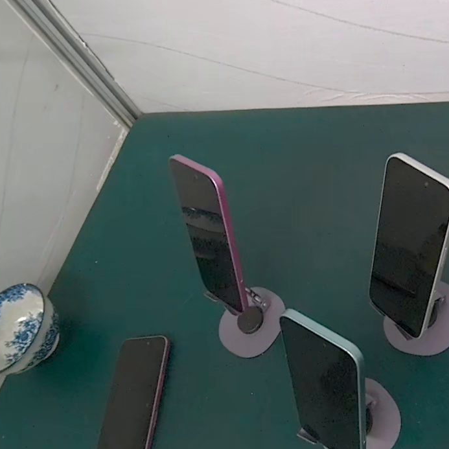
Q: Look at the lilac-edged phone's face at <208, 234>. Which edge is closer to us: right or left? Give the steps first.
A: Normal (right, down, forward): x=-0.74, y=0.44, z=-0.50
Result: the right edge
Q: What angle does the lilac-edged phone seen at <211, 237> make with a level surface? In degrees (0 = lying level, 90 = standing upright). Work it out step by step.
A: Ends: upper <187, 151>; lower <234, 315>
Axis, lower to upper (right, down, forward): x=-0.22, y=-0.87, z=-0.44
Up: x=-0.49, y=-0.57, z=-0.66
Result: 63 degrees
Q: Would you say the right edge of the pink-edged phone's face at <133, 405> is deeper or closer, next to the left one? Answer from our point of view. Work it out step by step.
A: Normal (right, down, forward): x=-0.51, y=-0.55, z=-0.66
Result: closer
